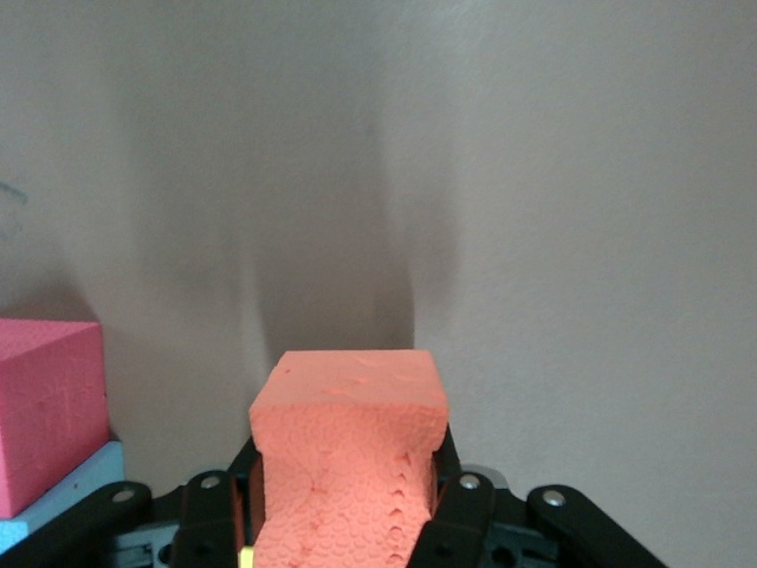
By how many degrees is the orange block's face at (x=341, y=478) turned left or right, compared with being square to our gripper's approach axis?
right by 3 deg
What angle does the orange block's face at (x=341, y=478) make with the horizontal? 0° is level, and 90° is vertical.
5 deg
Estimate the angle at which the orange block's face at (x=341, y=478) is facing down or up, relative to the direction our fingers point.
down by 2 deg
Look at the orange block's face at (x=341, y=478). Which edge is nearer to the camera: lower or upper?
upper
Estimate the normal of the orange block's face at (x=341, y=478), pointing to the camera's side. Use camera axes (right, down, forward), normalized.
(0.04, 0.11, -0.99)
